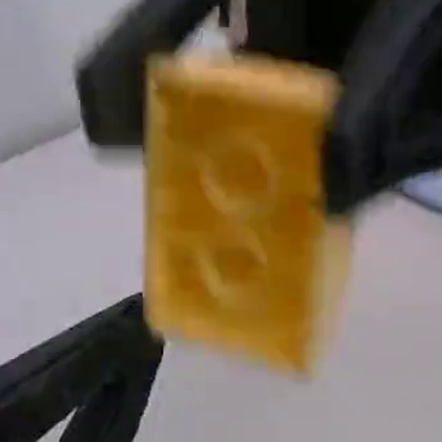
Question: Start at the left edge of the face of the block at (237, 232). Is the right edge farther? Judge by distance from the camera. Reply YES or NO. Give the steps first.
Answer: Normal (right, down, forward): [-0.46, 0.32, -0.83]
Result: NO

